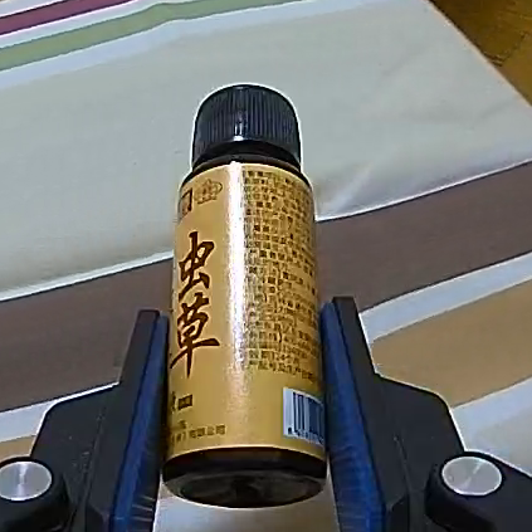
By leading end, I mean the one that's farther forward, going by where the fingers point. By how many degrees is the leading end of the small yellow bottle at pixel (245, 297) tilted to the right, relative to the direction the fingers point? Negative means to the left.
-1
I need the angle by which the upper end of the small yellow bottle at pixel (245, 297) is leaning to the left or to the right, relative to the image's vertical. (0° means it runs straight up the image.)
1 degree left
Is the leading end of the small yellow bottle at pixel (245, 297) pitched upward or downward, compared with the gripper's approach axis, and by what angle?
34 degrees up
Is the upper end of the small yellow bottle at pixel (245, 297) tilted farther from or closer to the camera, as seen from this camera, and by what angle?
32 degrees farther
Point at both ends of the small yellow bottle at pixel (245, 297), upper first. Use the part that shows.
(240, 86) and (250, 507)
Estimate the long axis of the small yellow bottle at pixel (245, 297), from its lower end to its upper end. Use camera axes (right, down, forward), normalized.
x=-0.04, y=-0.85, z=0.53
